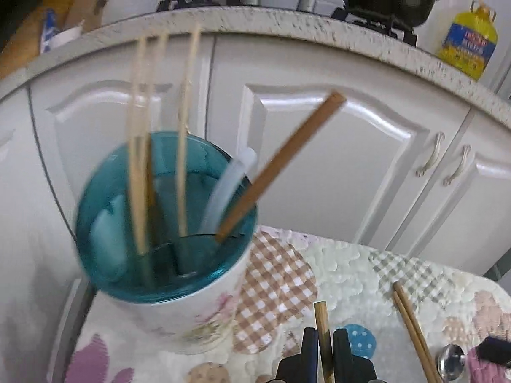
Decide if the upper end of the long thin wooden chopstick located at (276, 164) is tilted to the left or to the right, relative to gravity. right
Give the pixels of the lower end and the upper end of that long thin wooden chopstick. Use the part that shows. (217, 241) and (342, 95)
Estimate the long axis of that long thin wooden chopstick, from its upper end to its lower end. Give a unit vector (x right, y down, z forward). x=-0.60, y=0.78, z=0.18
